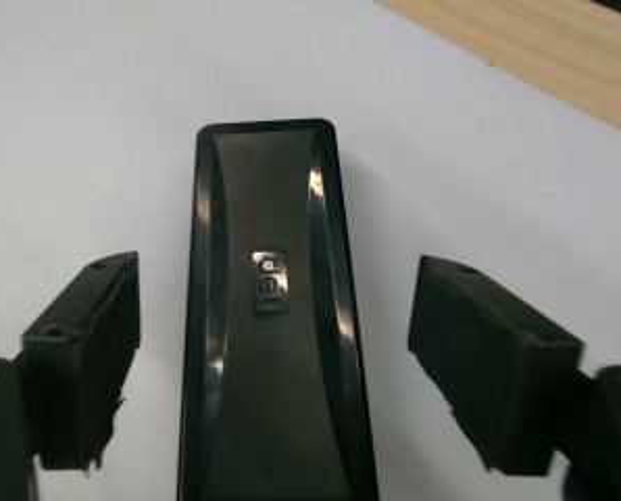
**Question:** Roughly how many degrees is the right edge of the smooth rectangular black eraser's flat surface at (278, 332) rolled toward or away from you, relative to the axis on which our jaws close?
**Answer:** 6 deg toward me

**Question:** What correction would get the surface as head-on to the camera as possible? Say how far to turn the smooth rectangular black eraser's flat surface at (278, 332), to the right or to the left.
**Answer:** 0 deg

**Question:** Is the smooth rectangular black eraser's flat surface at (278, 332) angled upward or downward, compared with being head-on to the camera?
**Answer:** upward

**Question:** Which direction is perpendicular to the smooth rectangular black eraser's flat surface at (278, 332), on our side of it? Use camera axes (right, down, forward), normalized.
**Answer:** (0.06, -0.45, -0.89)

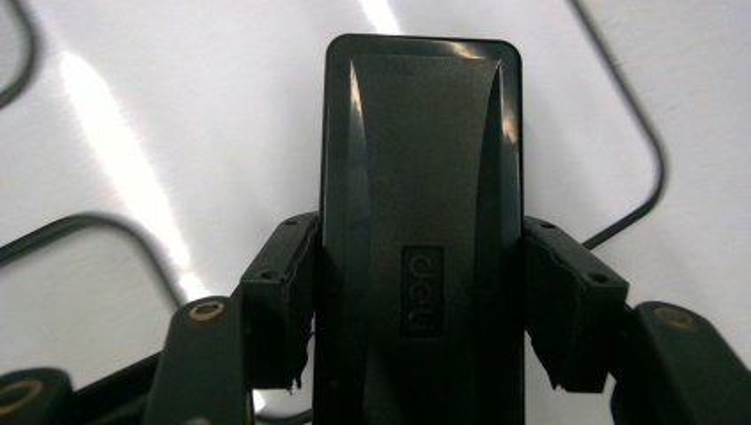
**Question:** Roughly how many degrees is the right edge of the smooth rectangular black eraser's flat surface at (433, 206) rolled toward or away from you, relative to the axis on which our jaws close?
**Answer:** 1 deg toward me

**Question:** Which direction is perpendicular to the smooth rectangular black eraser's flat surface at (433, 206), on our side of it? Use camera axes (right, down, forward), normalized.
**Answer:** (0.00, -0.14, -0.99)

